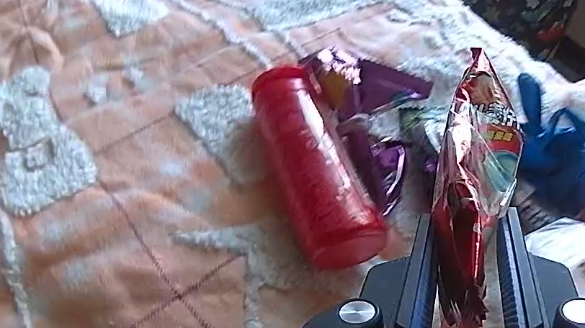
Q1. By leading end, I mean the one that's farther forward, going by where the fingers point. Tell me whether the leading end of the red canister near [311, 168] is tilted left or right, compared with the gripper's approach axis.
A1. Left.

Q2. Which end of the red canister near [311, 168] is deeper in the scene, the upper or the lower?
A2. The upper end.

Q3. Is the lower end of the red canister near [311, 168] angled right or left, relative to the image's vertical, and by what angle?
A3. 23 degrees right.

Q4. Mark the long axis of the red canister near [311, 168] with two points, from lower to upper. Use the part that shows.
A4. [355, 265] and [273, 68]

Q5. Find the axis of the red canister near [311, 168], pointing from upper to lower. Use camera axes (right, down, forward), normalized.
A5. (0.31, 0.79, -0.54)

